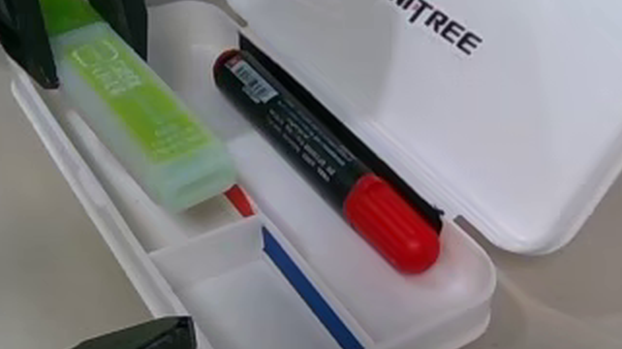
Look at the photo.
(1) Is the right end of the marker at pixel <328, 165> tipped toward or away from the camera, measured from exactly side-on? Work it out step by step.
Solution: Ends: right <430, 267>; left <219, 57>
Axis, left to right (right, down, forward): [0.53, 0.54, -0.65]
Result: toward
